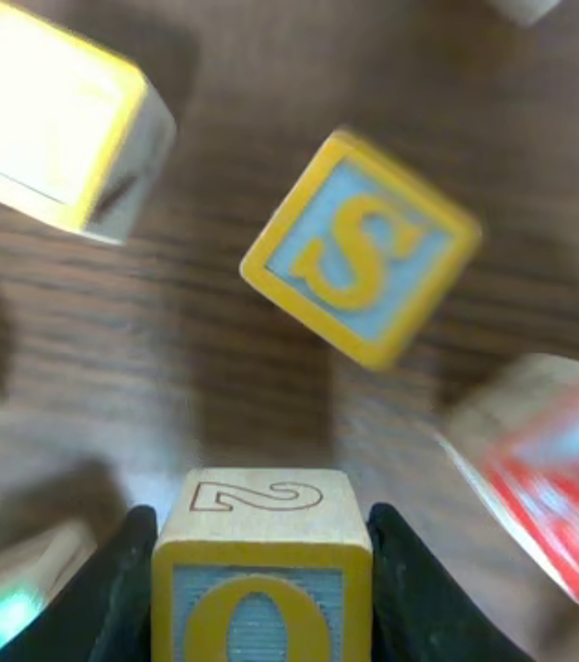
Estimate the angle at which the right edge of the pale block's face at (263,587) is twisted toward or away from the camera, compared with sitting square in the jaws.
toward by 2 deg
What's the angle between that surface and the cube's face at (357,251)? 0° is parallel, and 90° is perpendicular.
10 deg
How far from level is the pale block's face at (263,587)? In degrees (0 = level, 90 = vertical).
10 deg
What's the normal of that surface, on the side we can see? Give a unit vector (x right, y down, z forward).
[0.03, -0.11, -0.99]
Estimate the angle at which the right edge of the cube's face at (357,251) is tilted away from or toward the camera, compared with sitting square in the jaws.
toward by 4 deg
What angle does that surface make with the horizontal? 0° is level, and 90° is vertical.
1 deg
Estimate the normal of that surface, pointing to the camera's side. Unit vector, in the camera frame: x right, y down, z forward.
[0.00, 0.06, -1.00]
